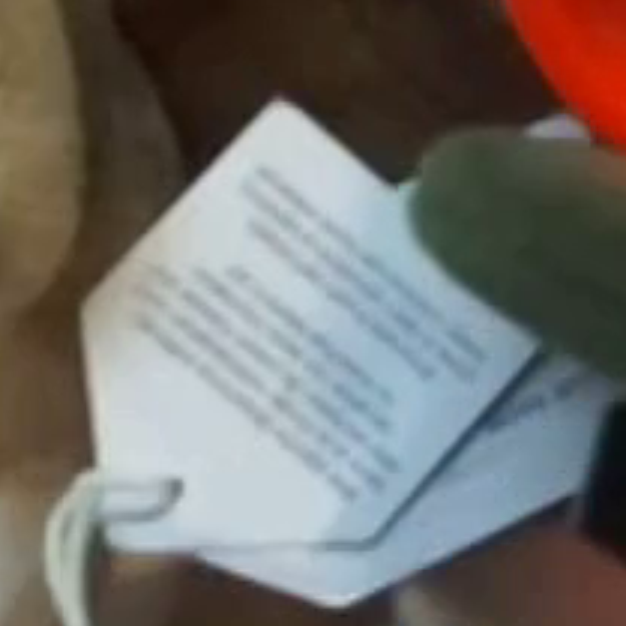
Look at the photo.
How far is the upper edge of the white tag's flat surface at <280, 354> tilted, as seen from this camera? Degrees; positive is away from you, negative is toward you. -10
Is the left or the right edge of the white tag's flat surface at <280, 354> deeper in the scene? left
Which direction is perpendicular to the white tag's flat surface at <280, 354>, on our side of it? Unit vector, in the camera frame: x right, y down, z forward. [-0.25, 0.14, -0.96]
